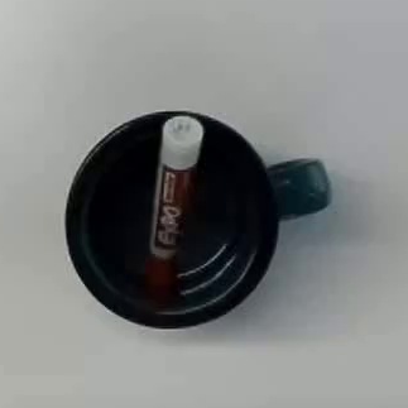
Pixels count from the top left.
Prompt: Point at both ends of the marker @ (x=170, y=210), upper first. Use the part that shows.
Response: (x=184, y=115) and (x=156, y=301)

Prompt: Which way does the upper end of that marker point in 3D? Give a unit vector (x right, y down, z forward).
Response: x=0.12, y=-0.66, z=-0.74

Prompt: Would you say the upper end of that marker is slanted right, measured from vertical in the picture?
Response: Yep.

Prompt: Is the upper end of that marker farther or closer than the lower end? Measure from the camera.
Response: Closer.

